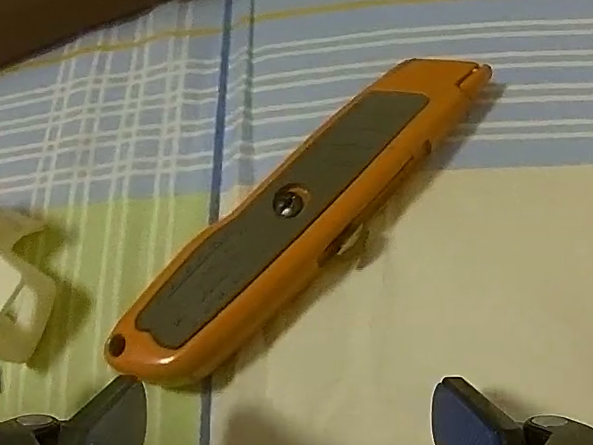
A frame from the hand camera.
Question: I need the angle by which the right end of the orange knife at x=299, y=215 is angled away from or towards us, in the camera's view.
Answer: 11° away

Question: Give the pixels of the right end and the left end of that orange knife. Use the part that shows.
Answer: x=470, y=47 and x=129, y=384

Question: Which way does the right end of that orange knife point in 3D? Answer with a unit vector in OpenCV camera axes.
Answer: (0.70, -0.69, 0.16)

